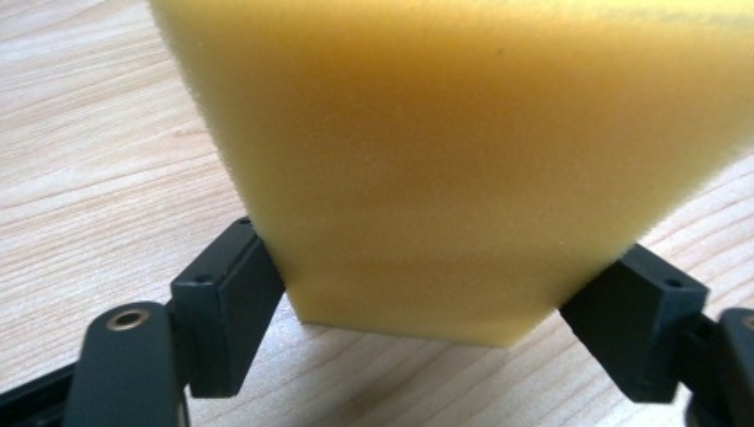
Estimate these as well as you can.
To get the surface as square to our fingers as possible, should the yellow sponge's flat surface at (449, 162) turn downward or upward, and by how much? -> Turn it 38 deg up
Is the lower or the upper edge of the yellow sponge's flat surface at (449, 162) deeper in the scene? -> Lower
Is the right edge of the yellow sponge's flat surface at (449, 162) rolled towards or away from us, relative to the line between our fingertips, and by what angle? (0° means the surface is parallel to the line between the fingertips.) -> 6 deg towards
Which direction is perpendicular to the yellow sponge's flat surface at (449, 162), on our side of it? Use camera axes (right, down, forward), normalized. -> [-0.10, 0.82, -0.56]
